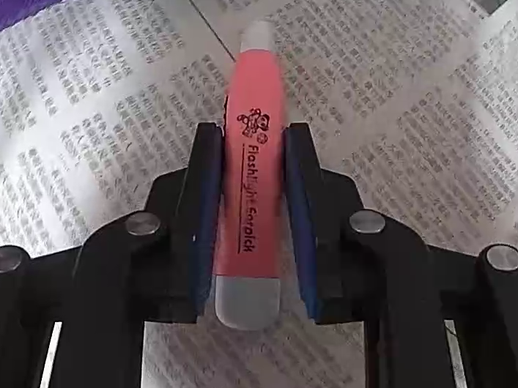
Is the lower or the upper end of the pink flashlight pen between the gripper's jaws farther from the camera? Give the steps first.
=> Ends: upper (261,22); lower (242,330)
Axis, lower to upper (right, down, forward): x=0.06, y=-0.99, z=0.13
Result: Upper.
